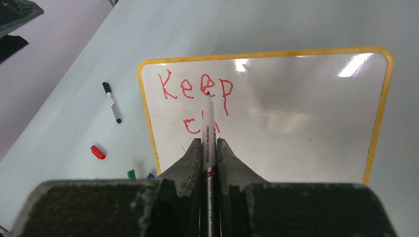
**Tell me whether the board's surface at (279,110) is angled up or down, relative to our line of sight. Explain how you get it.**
Normal (right, down, forward): x=-0.31, y=0.33, z=-0.89
Result: down

